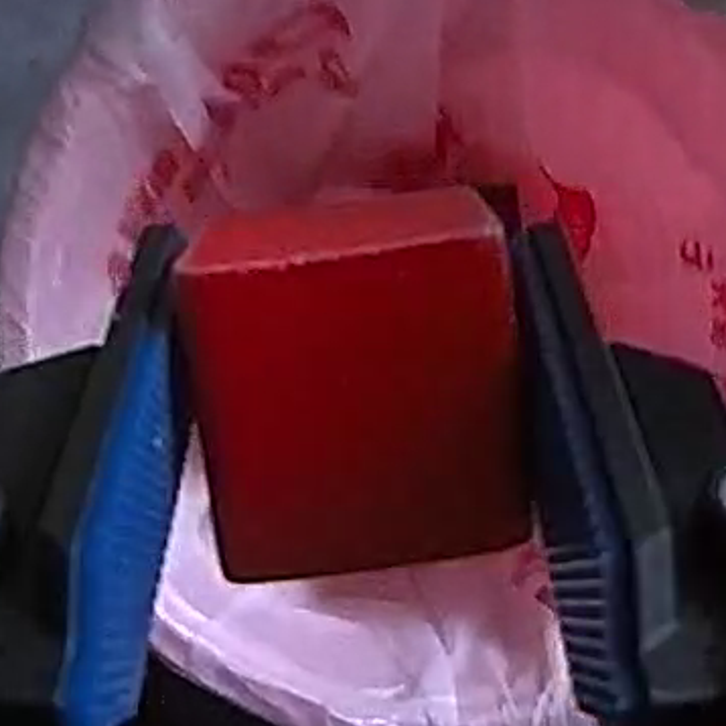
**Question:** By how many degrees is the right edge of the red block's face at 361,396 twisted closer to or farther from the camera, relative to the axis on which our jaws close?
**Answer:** farther from the camera by 3 degrees

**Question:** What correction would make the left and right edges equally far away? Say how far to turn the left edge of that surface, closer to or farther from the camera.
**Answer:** turn it farther from the camera by 4 degrees

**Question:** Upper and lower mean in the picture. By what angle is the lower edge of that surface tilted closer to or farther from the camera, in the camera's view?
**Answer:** farther from the camera by 19 degrees

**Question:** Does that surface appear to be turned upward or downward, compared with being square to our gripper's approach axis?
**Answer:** upward

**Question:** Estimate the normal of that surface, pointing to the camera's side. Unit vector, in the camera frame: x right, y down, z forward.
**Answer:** x=0.07, y=0.29, z=-0.95

